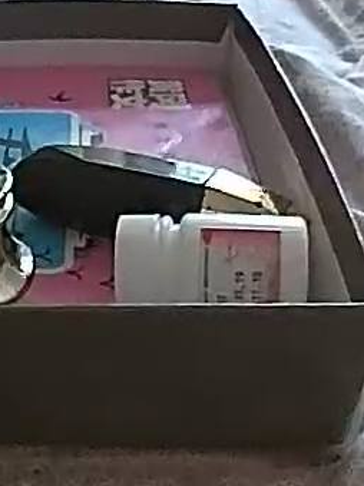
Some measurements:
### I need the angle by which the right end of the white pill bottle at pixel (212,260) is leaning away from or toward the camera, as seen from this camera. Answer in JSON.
{"direction": "toward", "degrees": 2}

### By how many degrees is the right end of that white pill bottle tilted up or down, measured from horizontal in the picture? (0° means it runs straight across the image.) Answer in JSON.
{"direction": "none", "degrees": 0}

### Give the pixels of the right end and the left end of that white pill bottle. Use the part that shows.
(309,261) and (114,261)

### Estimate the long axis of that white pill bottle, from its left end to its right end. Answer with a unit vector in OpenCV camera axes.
x=1.00, y=-0.02, z=-0.06

